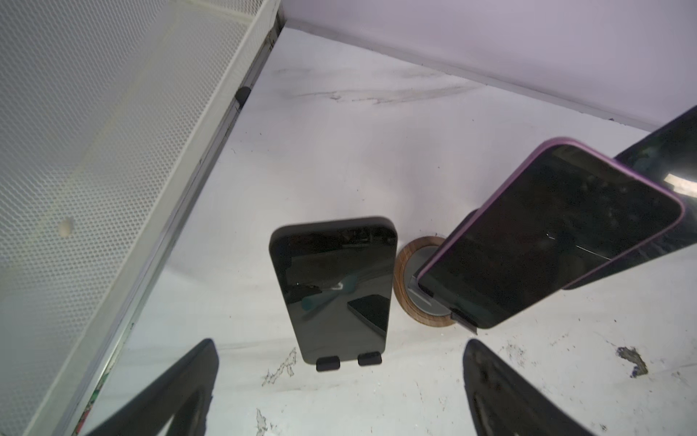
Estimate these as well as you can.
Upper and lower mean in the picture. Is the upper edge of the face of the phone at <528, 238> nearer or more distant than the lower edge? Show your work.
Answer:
Normal (right, down, forward): (-0.43, 0.54, -0.73)
Result: nearer
